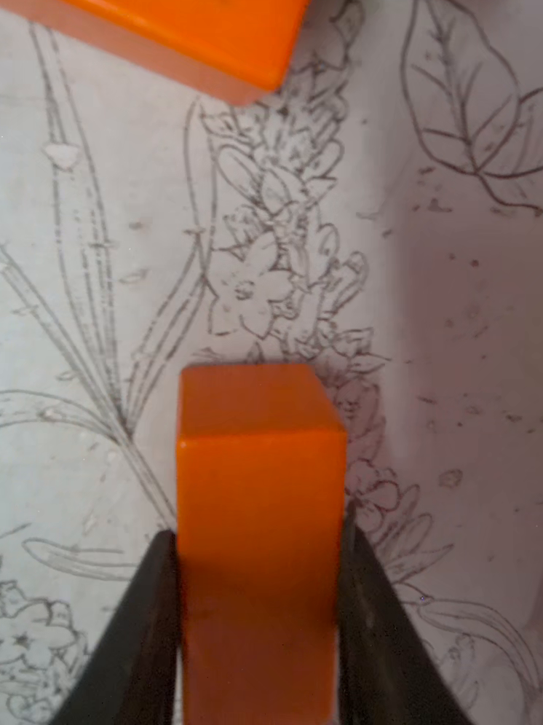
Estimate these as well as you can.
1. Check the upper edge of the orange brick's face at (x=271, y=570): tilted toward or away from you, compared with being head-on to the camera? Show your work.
Normal (right, down, forward): (0.21, 0.35, -0.91)
Result: toward me
